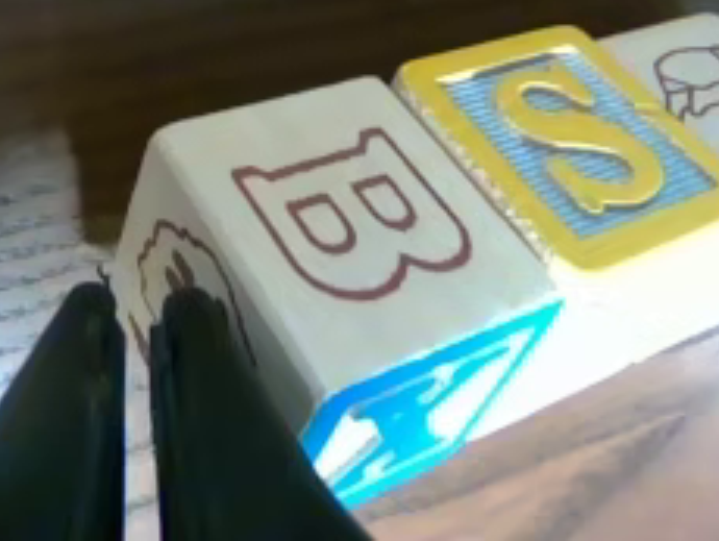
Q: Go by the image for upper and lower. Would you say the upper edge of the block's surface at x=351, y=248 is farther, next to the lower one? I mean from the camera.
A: Yes
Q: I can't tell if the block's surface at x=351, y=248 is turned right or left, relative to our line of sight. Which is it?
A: Right
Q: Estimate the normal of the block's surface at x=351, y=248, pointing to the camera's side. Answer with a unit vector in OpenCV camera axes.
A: [0.29, -0.58, -0.76]
